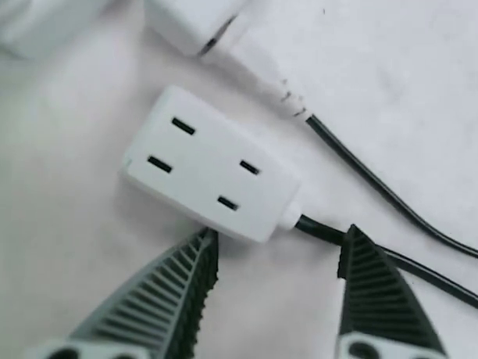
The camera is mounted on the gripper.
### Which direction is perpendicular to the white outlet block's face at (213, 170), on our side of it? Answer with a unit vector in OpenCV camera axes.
(0.12, 0.06, -0.99)

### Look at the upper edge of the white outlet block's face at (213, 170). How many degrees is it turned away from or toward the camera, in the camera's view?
toward the camera by 2°

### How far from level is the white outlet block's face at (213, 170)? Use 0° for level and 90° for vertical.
2°

